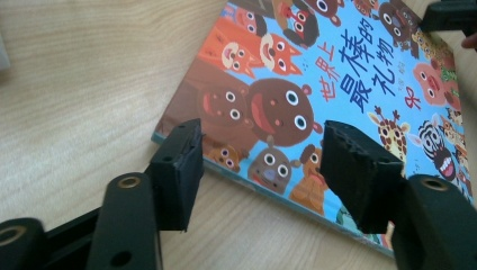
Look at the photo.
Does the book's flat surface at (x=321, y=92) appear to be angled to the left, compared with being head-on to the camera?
No
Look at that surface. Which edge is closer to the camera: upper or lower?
Lower
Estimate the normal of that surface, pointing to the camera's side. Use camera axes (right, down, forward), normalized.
x=0.43, y=-0.28, z=-0.86
